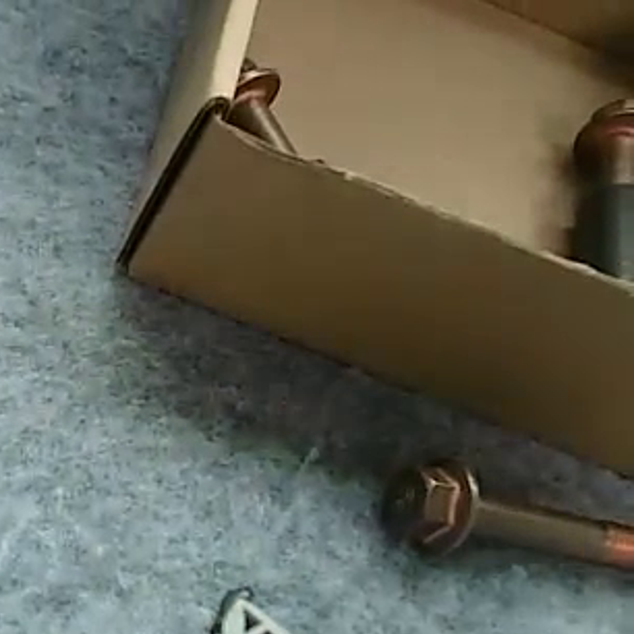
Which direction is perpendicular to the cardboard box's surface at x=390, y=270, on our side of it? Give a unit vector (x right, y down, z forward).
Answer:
x=-0.12, y=0.76, z=-0.64
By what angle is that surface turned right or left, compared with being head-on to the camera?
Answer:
7° left
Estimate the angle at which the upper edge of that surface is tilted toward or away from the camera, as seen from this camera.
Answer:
47° toward
